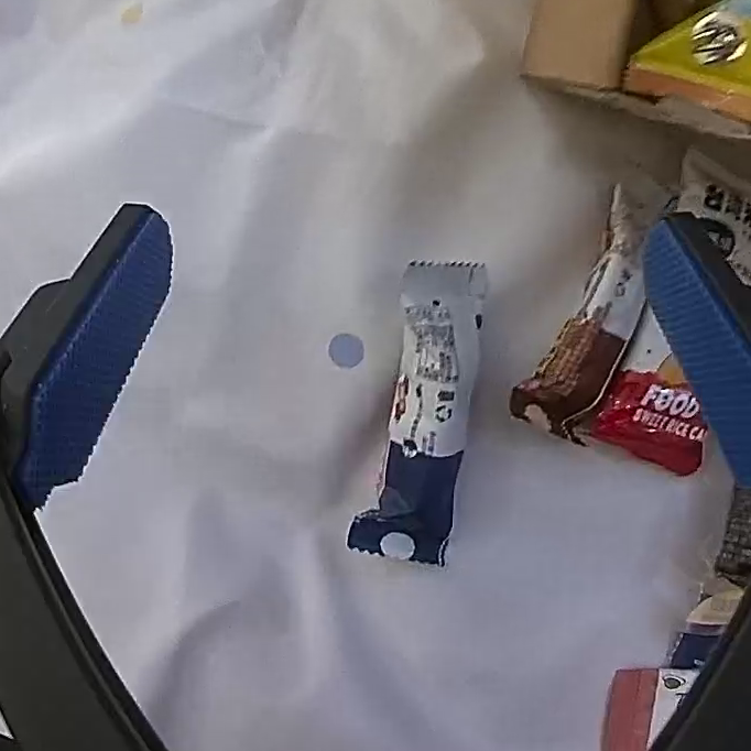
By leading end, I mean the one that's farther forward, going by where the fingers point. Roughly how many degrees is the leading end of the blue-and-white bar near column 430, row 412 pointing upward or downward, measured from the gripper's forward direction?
up by 53 deg

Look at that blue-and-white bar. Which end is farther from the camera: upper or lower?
lower

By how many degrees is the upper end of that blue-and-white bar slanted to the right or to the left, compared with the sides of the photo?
right by 9 deg

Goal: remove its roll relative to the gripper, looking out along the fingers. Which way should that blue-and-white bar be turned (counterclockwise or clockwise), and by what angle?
turn it CCW by 10 deg

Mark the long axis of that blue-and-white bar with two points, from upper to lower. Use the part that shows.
column 453, row 260 and column 405, row 562

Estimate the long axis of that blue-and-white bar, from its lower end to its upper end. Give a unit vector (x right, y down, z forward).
[0.15, -0.98, -0.13]

